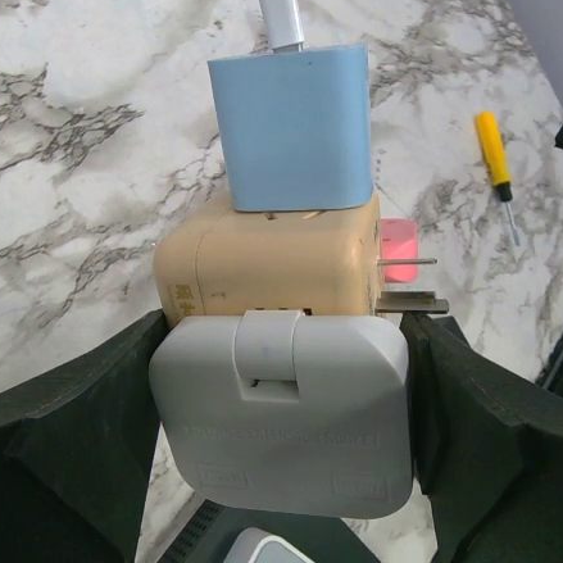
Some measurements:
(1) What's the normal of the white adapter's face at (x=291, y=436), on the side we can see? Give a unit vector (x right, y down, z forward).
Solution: [-0.26, 0.44, -0.86]
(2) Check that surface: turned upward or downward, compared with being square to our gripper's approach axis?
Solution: Up
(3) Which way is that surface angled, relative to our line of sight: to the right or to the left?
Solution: Left
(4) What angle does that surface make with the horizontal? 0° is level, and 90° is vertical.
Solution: 60 degrees
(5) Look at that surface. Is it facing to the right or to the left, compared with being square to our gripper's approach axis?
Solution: Left
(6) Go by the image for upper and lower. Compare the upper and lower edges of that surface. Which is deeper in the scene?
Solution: Lower
